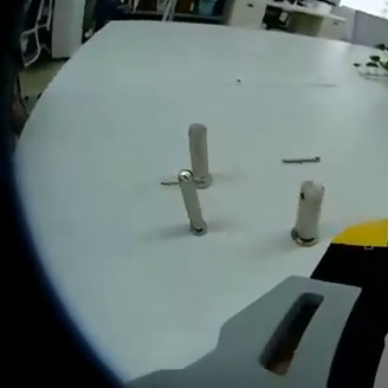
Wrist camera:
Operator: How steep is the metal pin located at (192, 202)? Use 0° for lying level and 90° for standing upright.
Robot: 88°.
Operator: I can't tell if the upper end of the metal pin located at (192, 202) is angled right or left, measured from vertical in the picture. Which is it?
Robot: Left.
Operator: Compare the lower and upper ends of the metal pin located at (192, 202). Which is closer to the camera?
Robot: Upper.
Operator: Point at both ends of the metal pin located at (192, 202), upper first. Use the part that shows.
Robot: (186, 169) and (200, 235)
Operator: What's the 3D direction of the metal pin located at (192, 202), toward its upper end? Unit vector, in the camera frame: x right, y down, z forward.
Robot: x=-0.10, y=-0.71, z=-0.70
